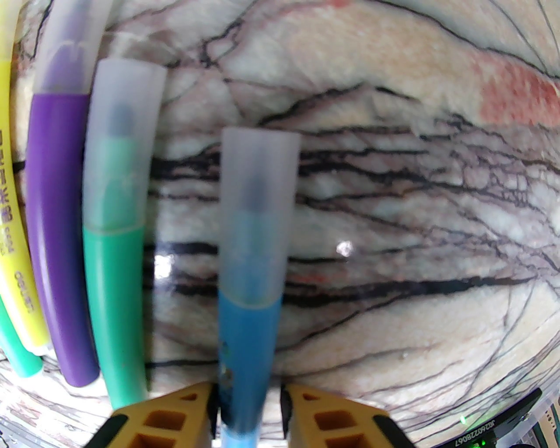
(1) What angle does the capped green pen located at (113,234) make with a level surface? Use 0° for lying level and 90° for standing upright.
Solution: 2 degrees
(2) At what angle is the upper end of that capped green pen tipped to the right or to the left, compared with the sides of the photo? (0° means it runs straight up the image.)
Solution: 0 degrees
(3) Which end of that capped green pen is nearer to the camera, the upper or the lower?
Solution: upper
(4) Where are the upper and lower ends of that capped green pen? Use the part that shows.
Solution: (131,59) and (133,408)
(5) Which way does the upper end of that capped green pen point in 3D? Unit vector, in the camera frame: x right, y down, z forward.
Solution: [0.19, -0.94, -0.29]
